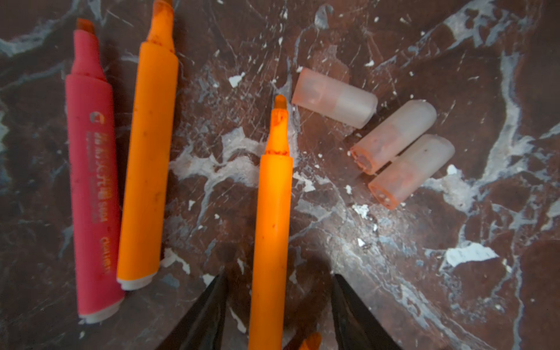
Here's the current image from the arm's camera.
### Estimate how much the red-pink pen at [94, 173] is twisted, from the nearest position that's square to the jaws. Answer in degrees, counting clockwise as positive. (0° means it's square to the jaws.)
-2

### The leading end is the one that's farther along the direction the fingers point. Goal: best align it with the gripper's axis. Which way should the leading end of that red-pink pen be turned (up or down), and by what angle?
turn it 64 deg down

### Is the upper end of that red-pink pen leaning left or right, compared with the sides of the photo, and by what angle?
2 deg left

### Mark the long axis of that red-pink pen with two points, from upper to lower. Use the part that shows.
[87, 20] and [100, 321]

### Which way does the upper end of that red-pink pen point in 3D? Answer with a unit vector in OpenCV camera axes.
x=-0.04, y=-1.00, z=-0.01

